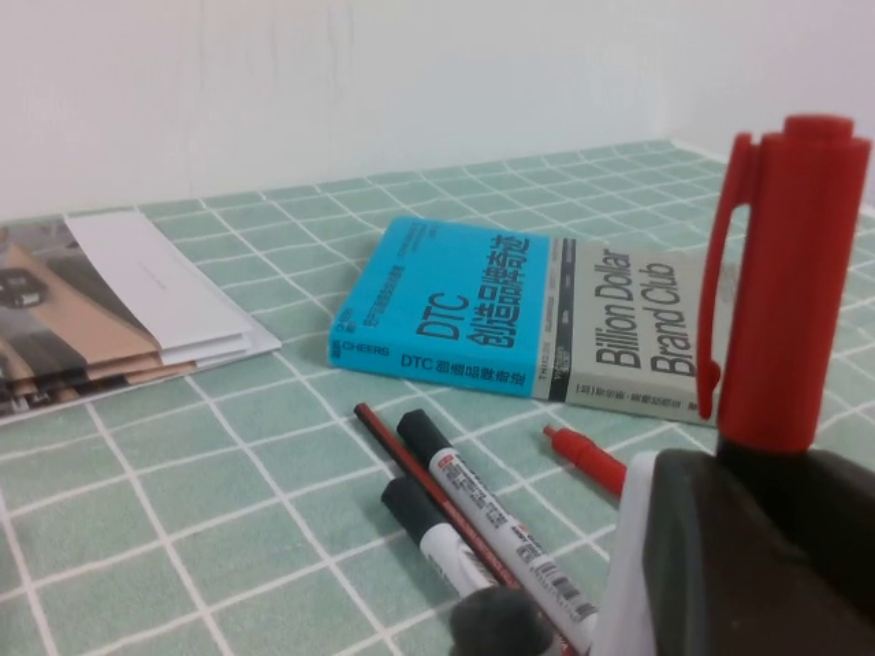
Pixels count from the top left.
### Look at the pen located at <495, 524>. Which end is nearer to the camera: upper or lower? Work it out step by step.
Ends: upper <403, 415>; lower <595, 643>
Axis, lower to upper (right, down, forward): x=-0.49, y=-0.46, z=0.74
Result: The lower end

